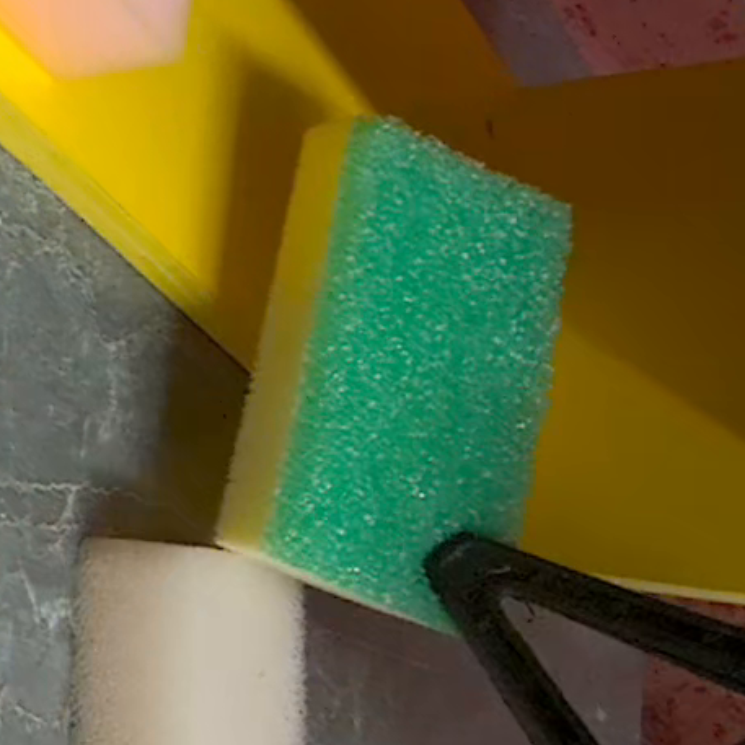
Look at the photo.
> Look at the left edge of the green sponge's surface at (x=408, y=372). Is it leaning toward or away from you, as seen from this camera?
toward
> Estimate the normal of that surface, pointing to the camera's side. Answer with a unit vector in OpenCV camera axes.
(0.79, 0.02, -0.62)
